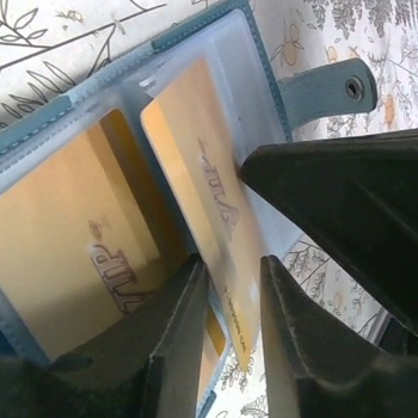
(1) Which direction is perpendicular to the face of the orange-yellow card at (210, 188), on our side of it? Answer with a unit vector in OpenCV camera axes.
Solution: [0.90, -0.11, -0.42]
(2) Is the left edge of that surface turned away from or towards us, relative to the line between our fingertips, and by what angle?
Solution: 68° towards us
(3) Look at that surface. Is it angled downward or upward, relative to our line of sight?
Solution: upward
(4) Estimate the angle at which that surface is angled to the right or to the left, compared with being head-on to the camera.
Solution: 66° to the right
